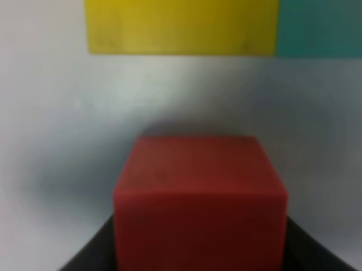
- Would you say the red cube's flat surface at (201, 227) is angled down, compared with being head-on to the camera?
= yes
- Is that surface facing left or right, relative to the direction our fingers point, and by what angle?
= left by 3 deg
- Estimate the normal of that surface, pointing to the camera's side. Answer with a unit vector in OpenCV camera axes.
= x=-0.02, y=0.32, z=-0.95
